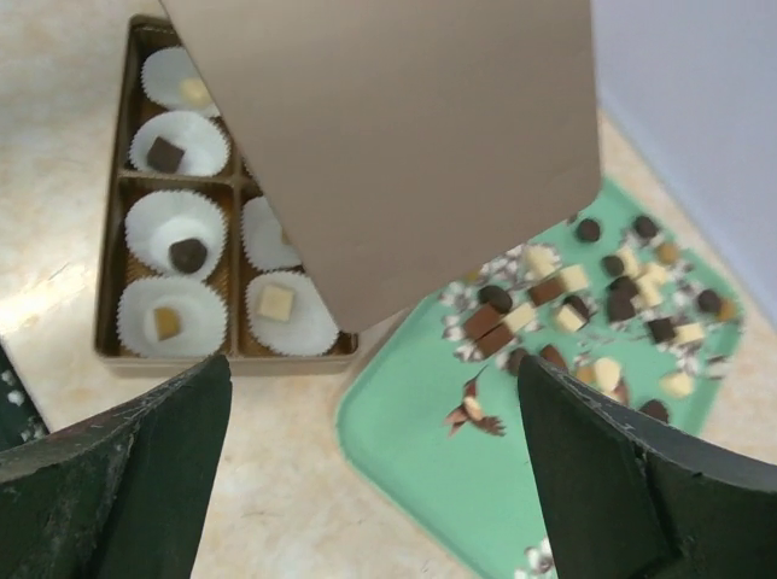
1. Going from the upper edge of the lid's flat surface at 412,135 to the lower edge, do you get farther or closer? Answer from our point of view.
Farther.
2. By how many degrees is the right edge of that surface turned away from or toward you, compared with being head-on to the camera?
Away by 27 degrees.
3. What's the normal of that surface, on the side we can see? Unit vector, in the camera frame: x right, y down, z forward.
(0.41, 0.47, -0.79)
